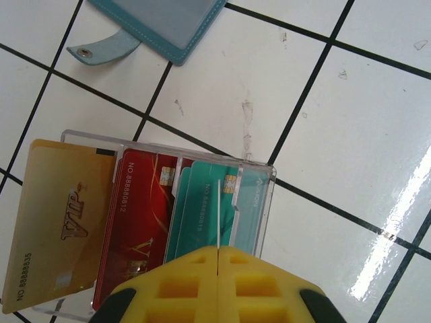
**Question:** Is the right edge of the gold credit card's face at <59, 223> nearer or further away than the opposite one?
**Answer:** Further away

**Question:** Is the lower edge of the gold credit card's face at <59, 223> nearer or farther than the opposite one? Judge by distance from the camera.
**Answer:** Farther

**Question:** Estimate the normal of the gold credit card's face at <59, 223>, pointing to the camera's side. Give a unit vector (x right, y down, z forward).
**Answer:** (0.77, 0.15, -0.62)

